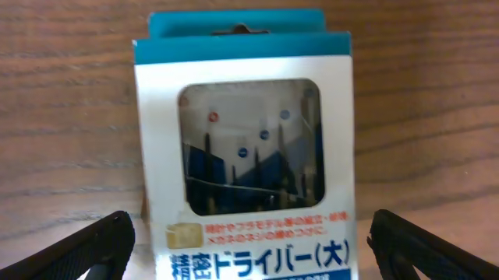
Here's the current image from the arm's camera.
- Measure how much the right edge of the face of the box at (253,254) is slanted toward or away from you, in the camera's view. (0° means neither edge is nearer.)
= away from me by 6 degrees
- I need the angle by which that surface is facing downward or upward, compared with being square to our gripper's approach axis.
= upward by 22 degrees
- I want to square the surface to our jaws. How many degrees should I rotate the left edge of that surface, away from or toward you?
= turn it away from me by 5 degrees
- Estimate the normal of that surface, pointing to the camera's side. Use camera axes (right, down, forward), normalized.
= x=0.09, y=0.05, z=-0.99
